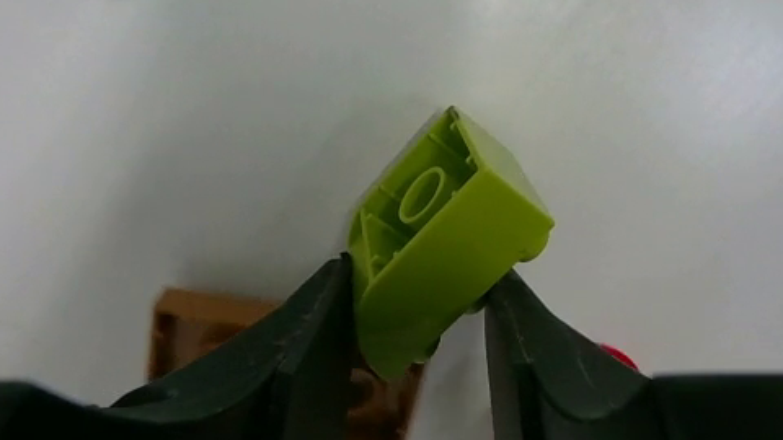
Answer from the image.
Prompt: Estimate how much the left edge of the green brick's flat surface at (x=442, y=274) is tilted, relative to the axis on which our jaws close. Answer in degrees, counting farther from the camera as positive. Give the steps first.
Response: Normal (right, down, forward): x=0.00, y=0.52, z=-0.85
Line between the fingertips: x=1.00, y=-0.01, z=-0.09
Result: -4

